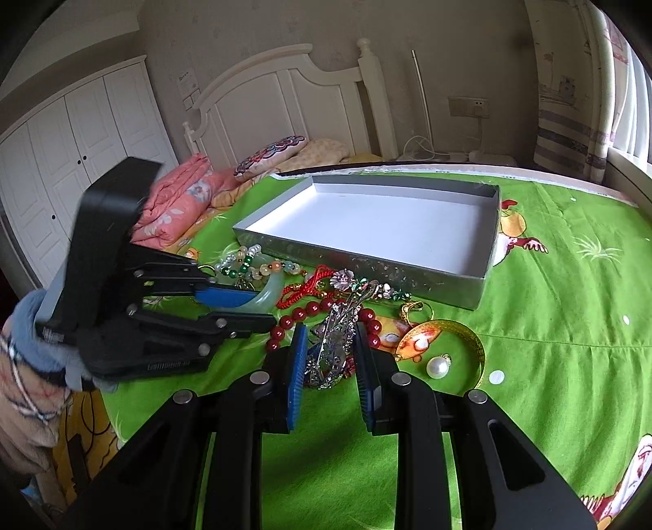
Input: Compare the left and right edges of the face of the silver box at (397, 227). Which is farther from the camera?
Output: left
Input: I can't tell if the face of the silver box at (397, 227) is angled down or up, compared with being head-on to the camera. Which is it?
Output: up
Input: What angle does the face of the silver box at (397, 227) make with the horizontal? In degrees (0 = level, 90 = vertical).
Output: 1 degree
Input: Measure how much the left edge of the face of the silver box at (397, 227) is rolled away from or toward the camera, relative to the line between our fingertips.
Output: away by 15 degrees
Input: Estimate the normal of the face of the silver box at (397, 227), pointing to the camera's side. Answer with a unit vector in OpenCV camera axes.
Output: [-0.26, -0.76, -0.60]
